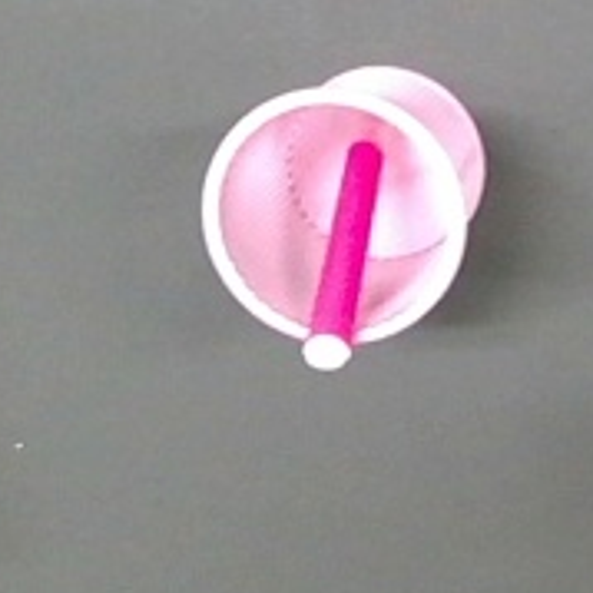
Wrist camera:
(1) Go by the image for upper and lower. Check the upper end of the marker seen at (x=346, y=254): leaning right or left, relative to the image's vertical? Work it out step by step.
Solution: Ends: upper (x=368, y=139); lower (x=325, y=370)
Result: Right
